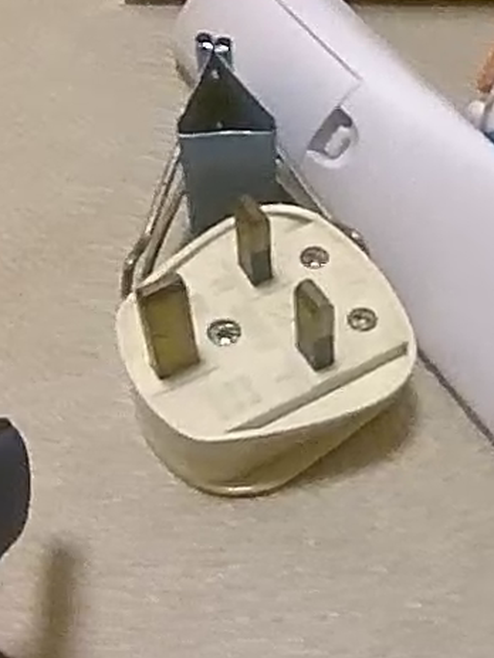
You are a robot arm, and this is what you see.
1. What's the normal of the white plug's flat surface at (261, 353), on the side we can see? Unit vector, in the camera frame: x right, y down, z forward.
x=-0.01, y=-0.55, z=-0.84
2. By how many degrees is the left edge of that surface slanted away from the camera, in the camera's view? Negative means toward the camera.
0
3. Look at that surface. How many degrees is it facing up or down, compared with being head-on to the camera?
32 degrees up
